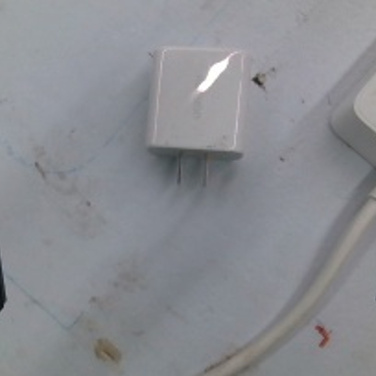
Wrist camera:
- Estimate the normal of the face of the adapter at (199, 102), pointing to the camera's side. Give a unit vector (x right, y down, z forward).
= (-0.04, -0.10, -0.99)
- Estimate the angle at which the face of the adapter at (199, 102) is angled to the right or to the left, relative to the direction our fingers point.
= 7° to the left
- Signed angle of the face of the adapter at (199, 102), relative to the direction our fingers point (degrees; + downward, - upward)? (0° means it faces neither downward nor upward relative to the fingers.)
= -18
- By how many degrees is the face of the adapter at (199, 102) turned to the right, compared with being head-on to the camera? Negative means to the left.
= -1
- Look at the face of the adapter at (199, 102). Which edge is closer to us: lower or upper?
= the lower edge
